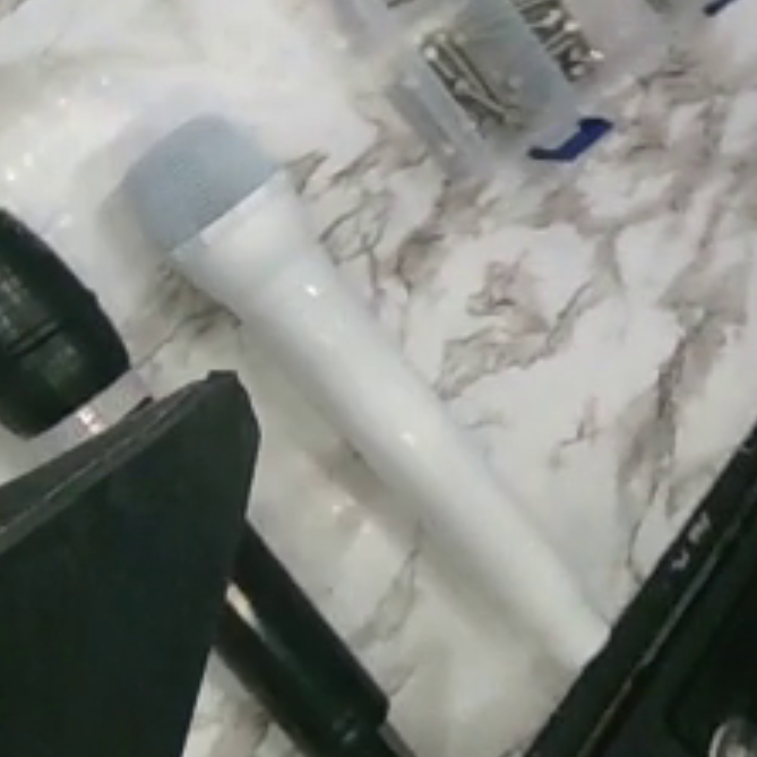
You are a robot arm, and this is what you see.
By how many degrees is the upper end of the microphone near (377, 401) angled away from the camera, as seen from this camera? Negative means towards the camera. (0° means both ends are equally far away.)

-18

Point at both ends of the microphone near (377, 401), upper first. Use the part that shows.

(158, 141) and (592, 654)

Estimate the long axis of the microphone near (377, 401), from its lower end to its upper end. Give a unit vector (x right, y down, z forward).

(-0.61, -0.74, -0.28)

